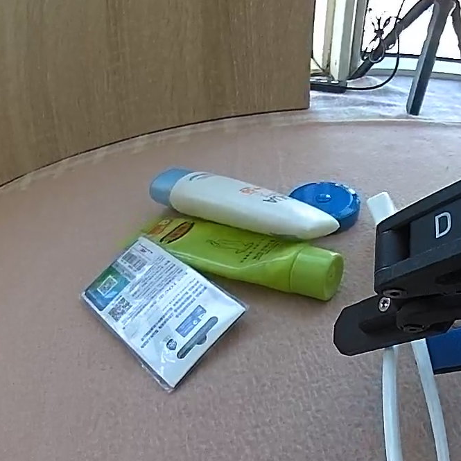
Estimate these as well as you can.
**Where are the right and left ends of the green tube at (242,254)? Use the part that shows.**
(339,285) and (144,227)

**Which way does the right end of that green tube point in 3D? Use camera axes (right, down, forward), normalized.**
(0.73, 0.21, -0.65)

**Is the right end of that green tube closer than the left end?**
Yes

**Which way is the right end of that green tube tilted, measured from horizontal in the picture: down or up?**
Down

